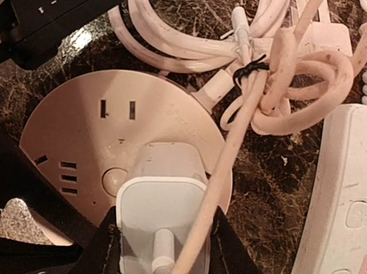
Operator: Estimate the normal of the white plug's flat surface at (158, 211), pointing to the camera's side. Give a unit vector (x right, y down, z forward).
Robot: [0.07, 0.08, -0.99]
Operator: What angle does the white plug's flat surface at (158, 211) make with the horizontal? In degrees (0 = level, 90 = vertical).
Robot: 3°.
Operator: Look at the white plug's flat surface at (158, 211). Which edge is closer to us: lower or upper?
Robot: The upper edge.
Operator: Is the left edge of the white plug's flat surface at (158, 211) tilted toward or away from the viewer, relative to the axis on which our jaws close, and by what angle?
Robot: 0°.
